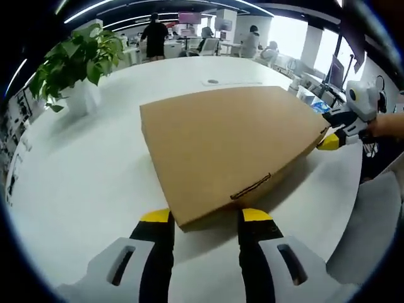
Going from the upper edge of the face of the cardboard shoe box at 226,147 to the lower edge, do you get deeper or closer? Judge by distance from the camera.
closer
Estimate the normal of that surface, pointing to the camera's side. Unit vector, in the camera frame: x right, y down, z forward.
(0.06, -0.61, -0.79)
